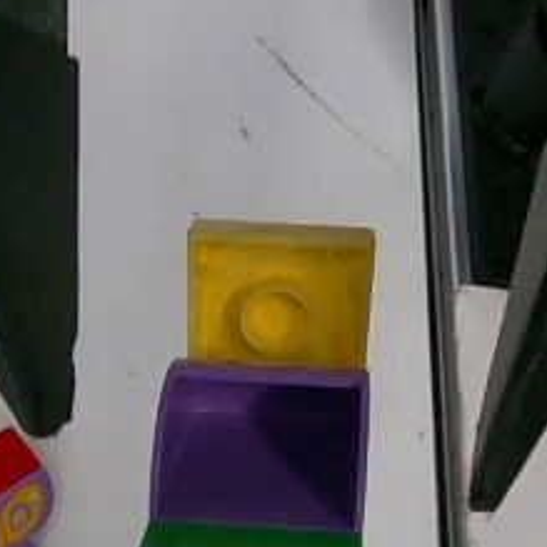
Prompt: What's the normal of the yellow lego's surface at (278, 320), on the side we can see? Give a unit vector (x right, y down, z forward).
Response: x=-0.11, y=0.13, z=-0.99

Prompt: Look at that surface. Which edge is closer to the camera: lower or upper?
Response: upper

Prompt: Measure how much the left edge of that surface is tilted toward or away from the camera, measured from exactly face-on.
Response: away by 6 degrees

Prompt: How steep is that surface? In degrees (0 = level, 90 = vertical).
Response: 43 degrees

